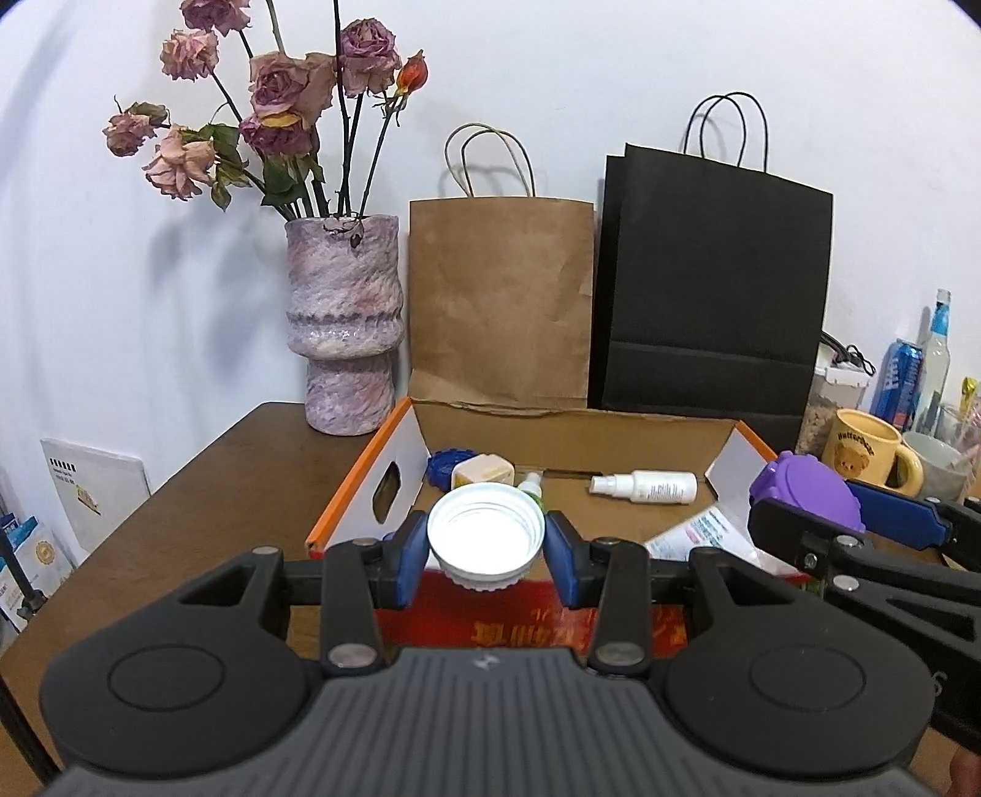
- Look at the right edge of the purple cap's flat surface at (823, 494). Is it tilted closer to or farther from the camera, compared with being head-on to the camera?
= Farther from the camera
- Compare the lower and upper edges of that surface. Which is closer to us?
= The lower edge
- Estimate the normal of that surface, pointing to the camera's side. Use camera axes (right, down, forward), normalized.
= (0.17, -0.71, -0.69)
